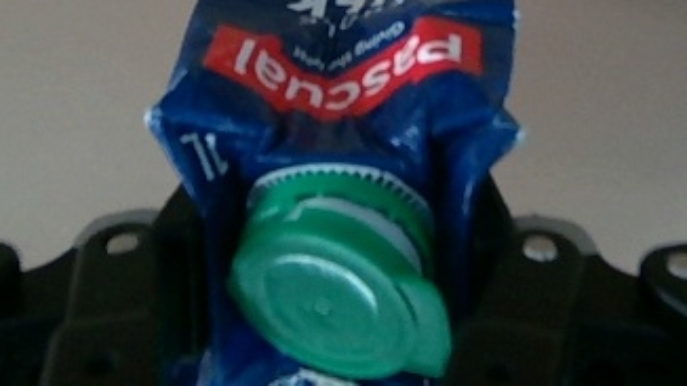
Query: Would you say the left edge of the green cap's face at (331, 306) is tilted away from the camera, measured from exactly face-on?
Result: Yes.
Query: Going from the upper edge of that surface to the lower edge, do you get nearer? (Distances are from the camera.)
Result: No.
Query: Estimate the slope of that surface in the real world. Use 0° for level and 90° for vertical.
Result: 11 deg.
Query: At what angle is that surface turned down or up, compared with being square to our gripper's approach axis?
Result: Down by 13 deg.
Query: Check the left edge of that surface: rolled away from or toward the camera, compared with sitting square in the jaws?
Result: Away from the camera.
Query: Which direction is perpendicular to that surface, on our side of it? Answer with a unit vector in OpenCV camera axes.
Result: (-0.26, 0.64, -0.72)
